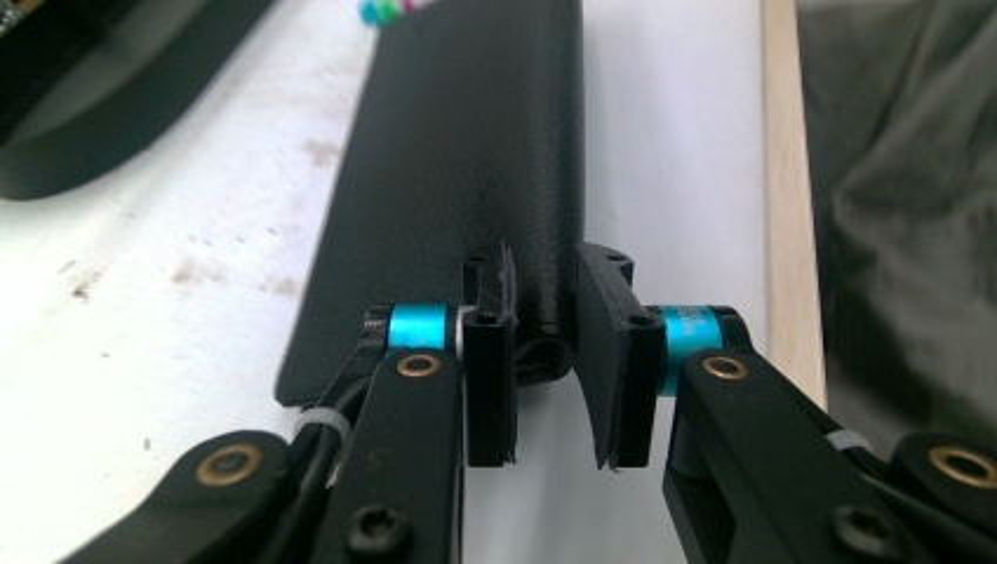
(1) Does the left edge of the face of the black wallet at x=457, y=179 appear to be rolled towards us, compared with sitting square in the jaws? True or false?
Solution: False.
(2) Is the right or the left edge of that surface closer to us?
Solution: Right.
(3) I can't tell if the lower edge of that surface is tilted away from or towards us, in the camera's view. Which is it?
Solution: Towards.
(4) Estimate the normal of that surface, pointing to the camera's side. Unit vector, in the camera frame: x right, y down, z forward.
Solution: (-0.40, -0.46, -0.79)
